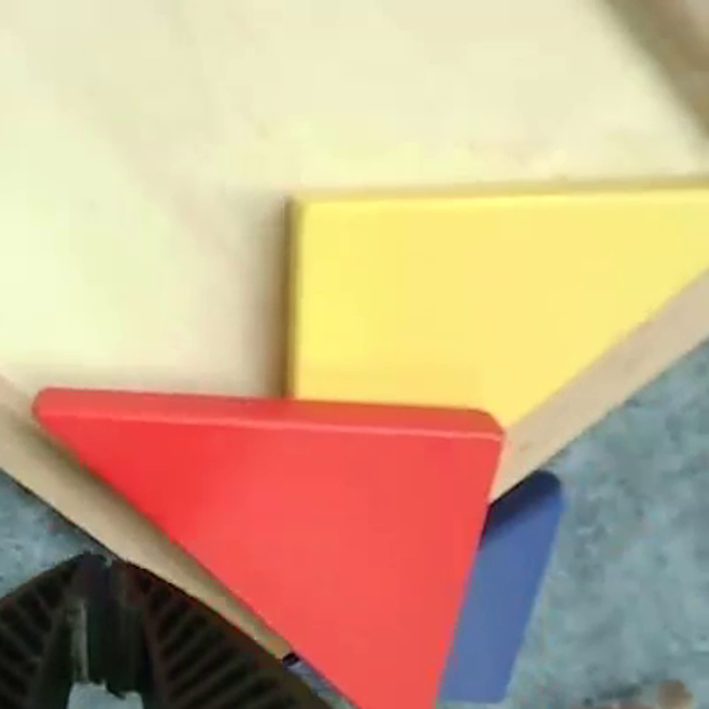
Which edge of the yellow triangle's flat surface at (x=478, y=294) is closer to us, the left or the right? the left edge
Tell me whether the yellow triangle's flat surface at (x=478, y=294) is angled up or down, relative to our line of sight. down
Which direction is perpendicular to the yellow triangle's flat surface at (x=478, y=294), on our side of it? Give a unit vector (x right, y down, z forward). x=0.18, y=0.36, z=-0.91
